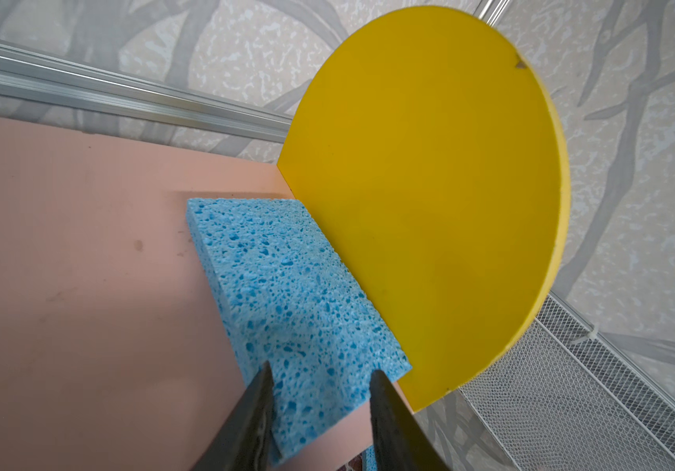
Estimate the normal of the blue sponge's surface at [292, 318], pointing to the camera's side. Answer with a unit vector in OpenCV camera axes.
x=0.44, y=-0.69, z=-0.58
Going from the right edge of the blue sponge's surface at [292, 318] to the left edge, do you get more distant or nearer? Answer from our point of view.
nearer
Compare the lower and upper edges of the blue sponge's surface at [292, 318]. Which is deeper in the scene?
upper
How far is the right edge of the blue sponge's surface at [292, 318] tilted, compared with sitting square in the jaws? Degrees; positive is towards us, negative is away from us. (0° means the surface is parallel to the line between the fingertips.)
-23
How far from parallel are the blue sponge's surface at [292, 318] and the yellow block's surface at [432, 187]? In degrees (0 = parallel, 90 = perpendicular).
88 degrees
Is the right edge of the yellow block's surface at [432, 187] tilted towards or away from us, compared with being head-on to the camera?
towards
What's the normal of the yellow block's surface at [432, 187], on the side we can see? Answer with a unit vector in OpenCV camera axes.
x=-0.76, y=0.01, z=-0.65
